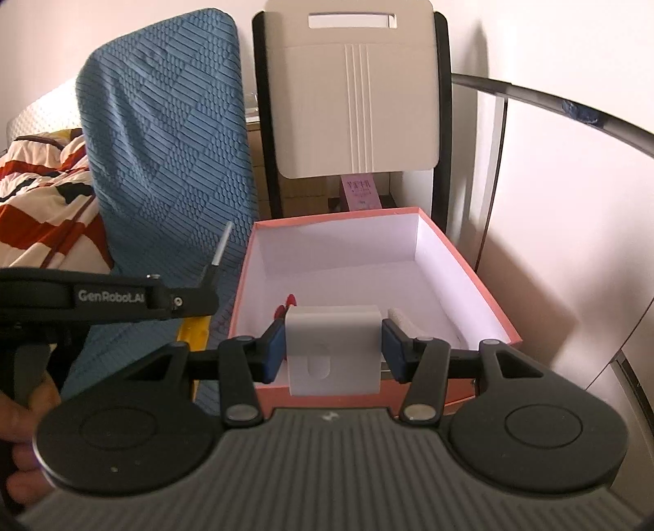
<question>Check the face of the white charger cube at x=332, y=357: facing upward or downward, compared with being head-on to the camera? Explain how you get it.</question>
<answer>Normal (right, down, forward): (0.01, 0.15, -0.99)
Result: downward</answer>
